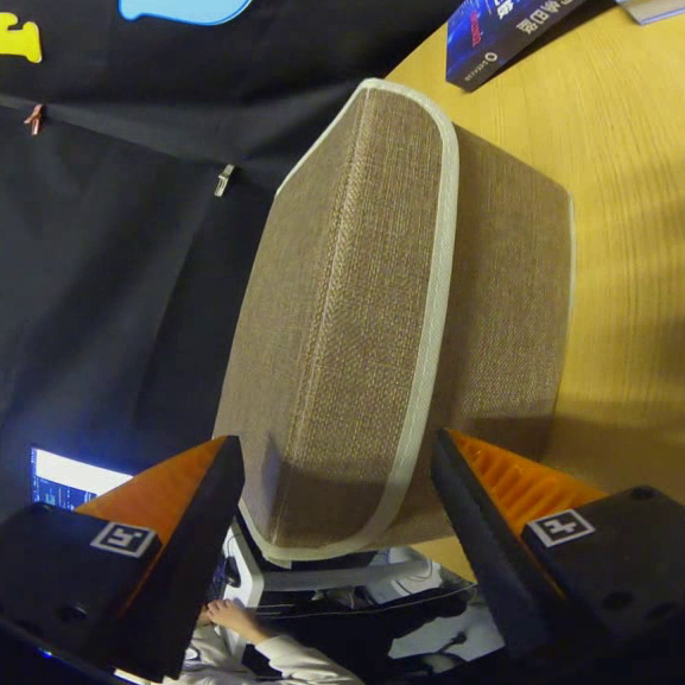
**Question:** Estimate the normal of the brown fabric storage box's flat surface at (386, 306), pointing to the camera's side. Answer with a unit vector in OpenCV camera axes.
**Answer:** [0.45, 0.02, -0.89]

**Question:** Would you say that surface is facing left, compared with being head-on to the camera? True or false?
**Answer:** false

